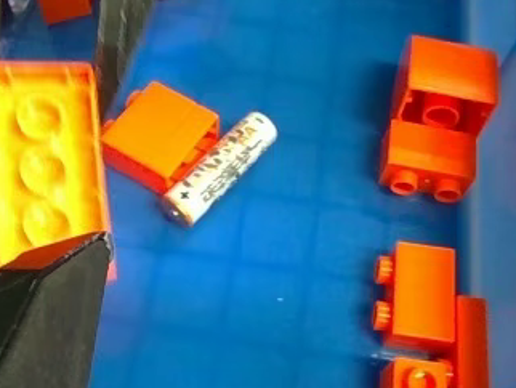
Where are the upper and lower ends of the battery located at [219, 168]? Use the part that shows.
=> [268, 119] and [171, 218]
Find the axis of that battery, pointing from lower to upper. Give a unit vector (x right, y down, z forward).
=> (0.62, -0.68, 0.40)
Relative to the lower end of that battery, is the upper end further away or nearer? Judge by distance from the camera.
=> further away
